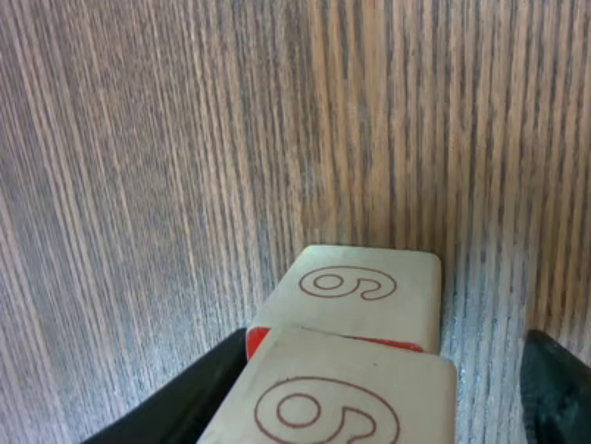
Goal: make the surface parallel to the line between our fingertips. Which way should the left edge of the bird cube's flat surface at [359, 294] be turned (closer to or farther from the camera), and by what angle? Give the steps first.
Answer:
Normal (right, down, forward): x=-0.06, y=-0.90, z=-0.43
Line between the fingertips: x=0.98, y=0.02, z=-0.20
Result: Turn it 1° farther from the camera.
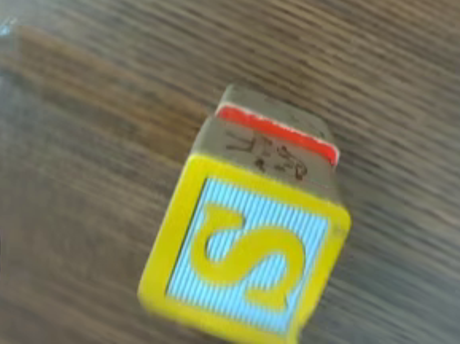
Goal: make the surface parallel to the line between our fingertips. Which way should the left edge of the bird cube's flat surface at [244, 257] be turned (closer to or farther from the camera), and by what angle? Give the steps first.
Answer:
Normal (right, down, forward): x=-0.07, y=0.31, z=-0.95
Line between the fingertips: x=1.00, y=0.01, z=-0.04
Result: Turn it 2° closer to the camera.
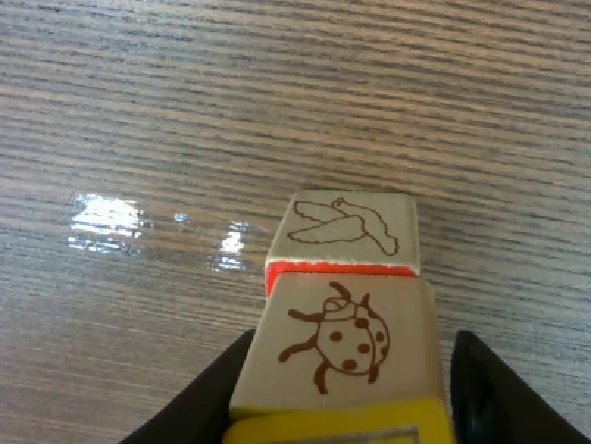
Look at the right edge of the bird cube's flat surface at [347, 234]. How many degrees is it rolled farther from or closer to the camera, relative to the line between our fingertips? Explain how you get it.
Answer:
Normal (right, down, forward): x=-0.02, y=-0.85, z=-0.52
Line between the fingertips: x=0.99, y=0.01, z=-0.14
Result: 2° farther.
